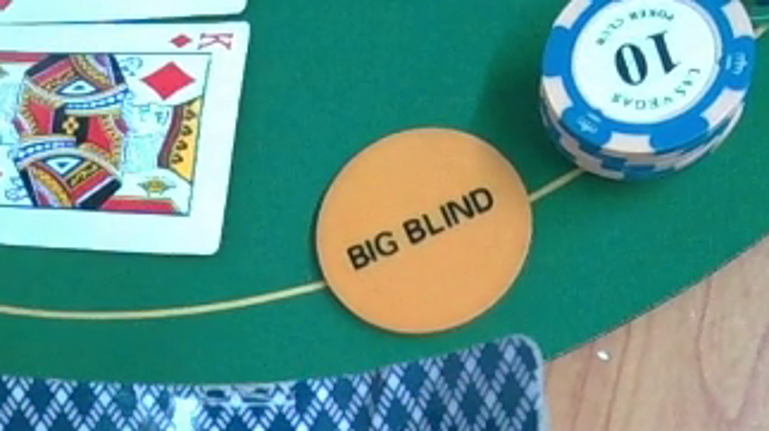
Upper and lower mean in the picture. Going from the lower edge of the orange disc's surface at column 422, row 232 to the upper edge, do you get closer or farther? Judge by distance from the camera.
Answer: Farther
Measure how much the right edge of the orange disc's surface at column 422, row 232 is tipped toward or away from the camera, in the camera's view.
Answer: 2 degrees toward the camera
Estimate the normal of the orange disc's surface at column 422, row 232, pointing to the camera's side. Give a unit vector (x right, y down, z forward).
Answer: [-0.07, -0.37, -0.93]
